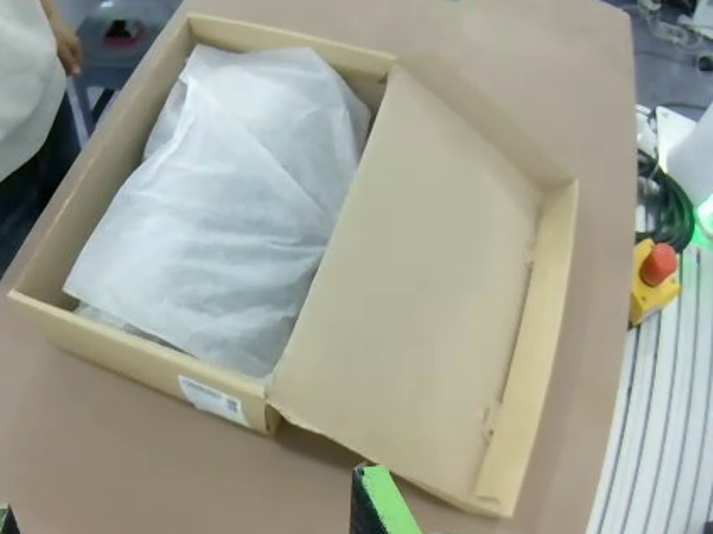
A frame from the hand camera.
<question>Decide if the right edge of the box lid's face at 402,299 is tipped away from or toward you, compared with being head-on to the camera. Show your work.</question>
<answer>Normal (right, down, forward): (0.61, -0.19, -0.77)
Result: away</answer>
